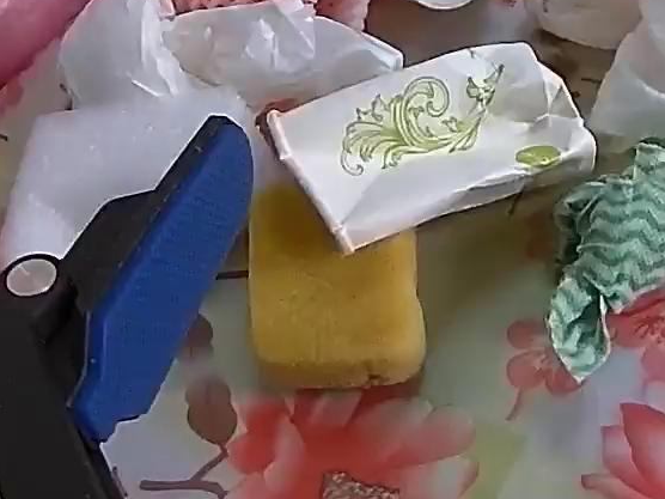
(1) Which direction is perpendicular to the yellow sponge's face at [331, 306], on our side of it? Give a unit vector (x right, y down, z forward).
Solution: x=-0.24, y=-0.48, z=-0.84
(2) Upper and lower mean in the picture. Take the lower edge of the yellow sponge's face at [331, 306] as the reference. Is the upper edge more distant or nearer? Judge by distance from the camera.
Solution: More distant.
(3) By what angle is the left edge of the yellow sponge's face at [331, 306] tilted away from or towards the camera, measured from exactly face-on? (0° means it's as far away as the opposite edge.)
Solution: 16 degrees away.
